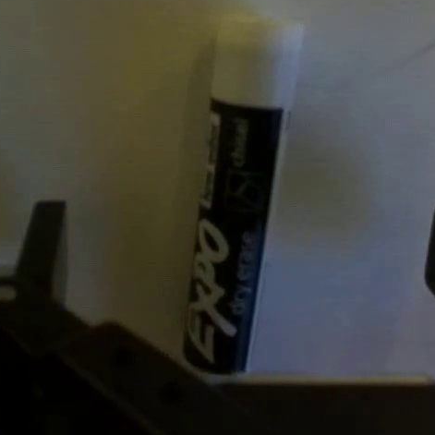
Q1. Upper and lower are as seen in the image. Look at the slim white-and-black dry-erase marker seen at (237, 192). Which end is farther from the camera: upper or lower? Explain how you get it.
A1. Ends: upper (265, 18); lower (208, 372)
Axis, lower to upper (right, down, forward): [0.15, -0.94, -0.32]
Result: Lower.

